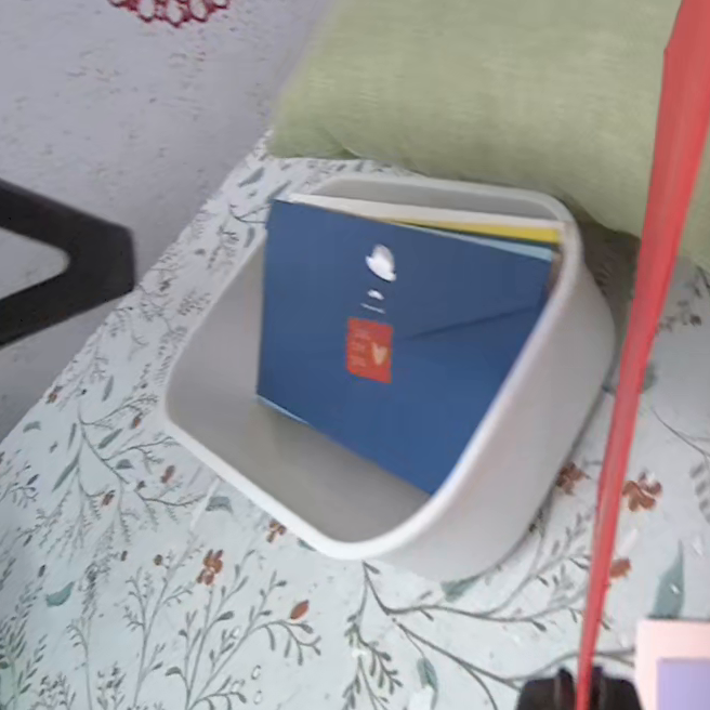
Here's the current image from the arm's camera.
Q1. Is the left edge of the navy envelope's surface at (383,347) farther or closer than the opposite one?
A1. Farther.

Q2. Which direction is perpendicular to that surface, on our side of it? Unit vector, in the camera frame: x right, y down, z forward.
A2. (-0.82, 0.02, -0.57)

